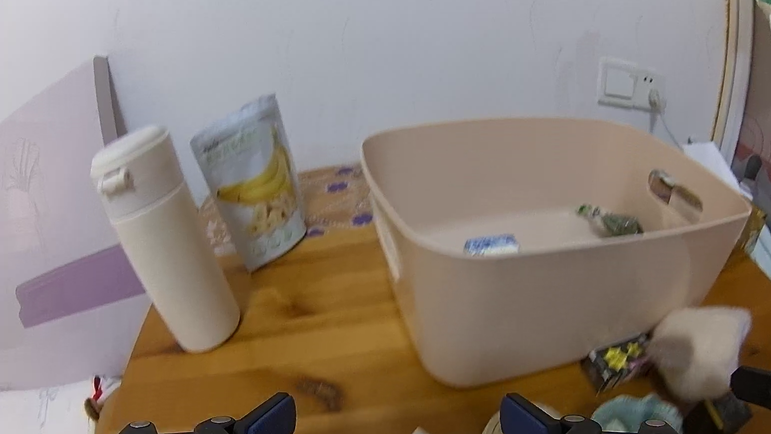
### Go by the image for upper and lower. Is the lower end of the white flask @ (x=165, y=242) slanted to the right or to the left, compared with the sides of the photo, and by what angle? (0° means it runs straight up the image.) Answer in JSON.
{"direction": "right", "degrees": 25}

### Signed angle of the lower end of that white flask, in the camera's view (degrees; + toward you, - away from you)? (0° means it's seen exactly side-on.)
-28

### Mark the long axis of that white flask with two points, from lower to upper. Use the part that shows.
(x=219, y=345) and (x=122, y=135)

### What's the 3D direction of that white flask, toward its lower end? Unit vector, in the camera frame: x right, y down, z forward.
x=0.07, y=0.85, z=0.52

